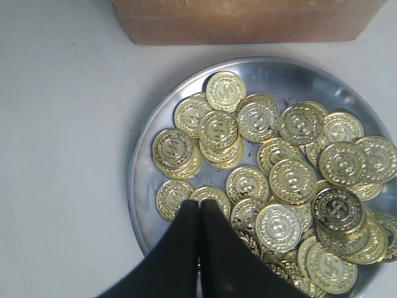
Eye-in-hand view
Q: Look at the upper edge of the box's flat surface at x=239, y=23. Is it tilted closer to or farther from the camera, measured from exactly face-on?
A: Closer to the camera
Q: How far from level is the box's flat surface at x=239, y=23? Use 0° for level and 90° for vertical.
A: 88°
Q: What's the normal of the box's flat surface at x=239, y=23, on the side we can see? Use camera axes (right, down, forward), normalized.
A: (-0.04, 0.99, -0.12)
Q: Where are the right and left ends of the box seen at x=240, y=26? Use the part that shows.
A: x=382, y=23 and x=114, y=27
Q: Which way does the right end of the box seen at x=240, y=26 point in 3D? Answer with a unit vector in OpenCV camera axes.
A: (0.99, 0.03, -0.10)
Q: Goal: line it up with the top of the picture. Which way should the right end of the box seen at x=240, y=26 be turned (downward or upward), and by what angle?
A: Turn it 1° downward
